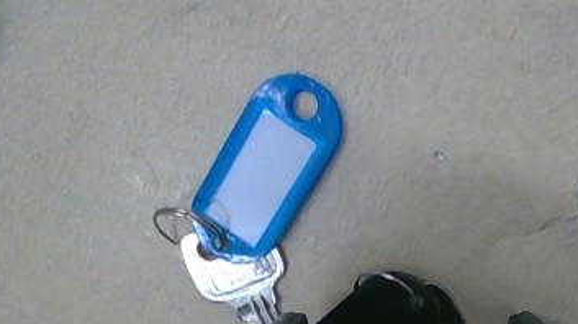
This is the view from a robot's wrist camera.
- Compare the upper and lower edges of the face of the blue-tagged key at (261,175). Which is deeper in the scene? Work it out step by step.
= Normal (right, down, forward): x=-0.32, y=0.16, z=-0.93
Result: Lower
